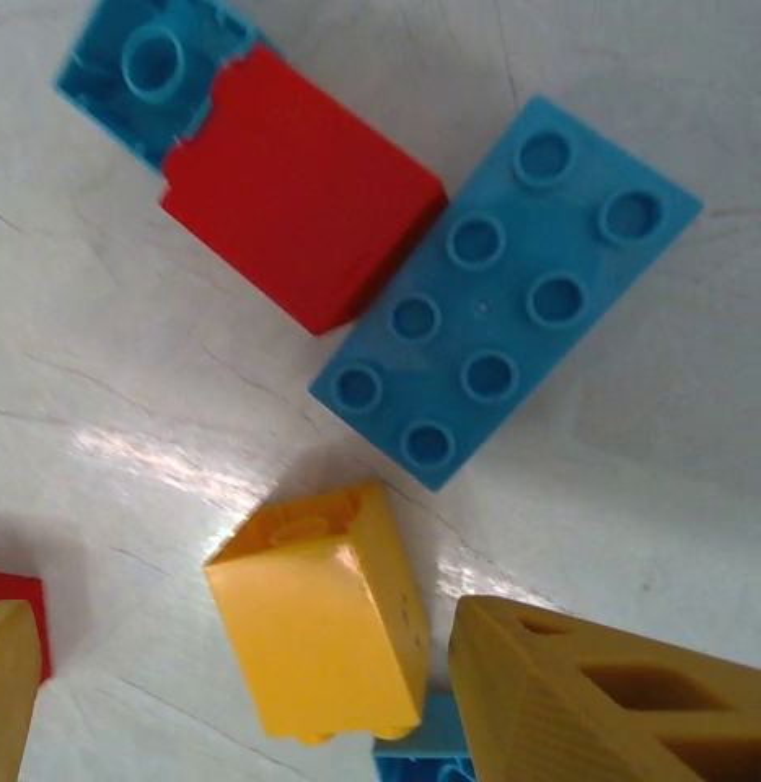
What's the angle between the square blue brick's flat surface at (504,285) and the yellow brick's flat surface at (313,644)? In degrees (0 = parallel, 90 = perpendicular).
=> 0 deg.
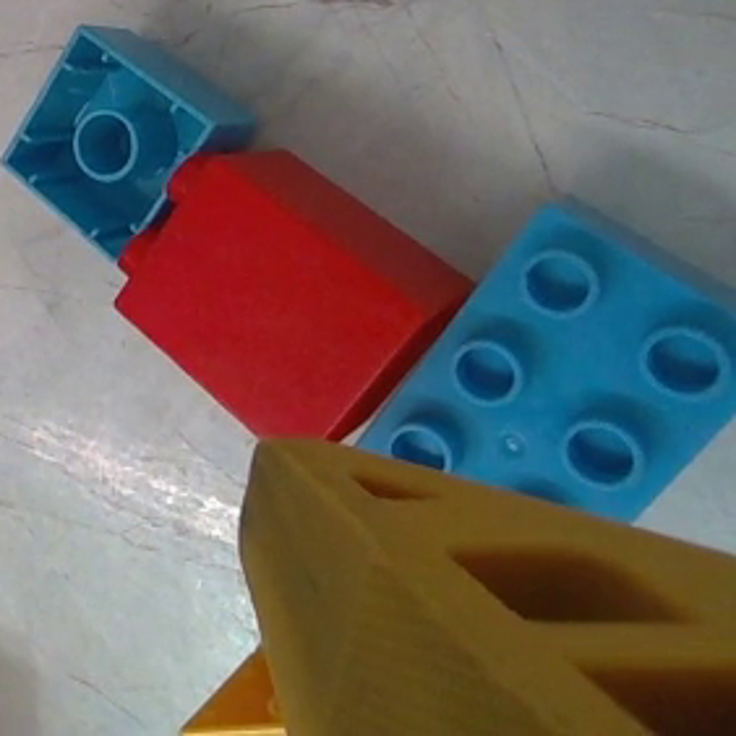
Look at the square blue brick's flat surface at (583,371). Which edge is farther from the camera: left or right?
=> The left edge.
